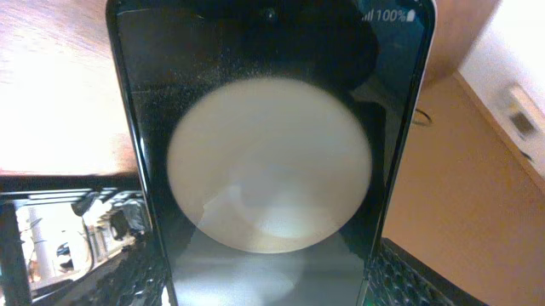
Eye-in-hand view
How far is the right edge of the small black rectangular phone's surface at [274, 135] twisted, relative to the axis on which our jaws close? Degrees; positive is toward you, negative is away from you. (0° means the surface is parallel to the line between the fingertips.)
0
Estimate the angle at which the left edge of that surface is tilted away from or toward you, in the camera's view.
0°
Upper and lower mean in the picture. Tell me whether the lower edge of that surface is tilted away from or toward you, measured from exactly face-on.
away
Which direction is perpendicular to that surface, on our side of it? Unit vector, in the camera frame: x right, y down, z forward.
(-0.01, 0.40, -0.92)
